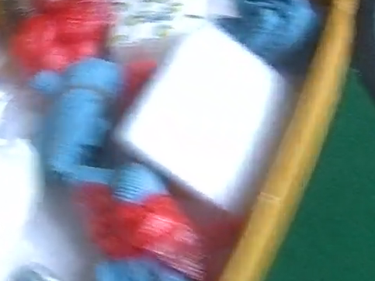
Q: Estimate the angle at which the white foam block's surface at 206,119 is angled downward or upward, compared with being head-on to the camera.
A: upward by 35°
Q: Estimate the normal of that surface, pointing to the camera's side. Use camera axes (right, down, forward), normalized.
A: (0.18, -0.52, -0.83)
